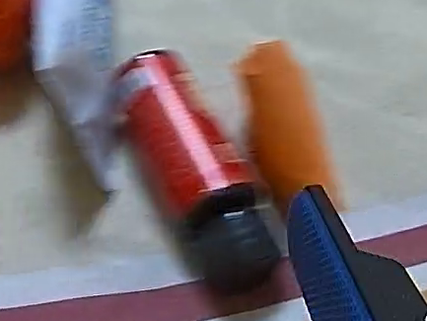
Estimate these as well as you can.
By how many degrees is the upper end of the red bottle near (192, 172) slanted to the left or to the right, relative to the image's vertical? Left by 27 deg
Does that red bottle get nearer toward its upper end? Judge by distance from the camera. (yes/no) No
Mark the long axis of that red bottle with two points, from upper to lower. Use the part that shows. (132, 58) and (251, 287)
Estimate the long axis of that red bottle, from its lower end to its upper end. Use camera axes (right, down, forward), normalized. x=-0.44, y=-0.80, z=0.42
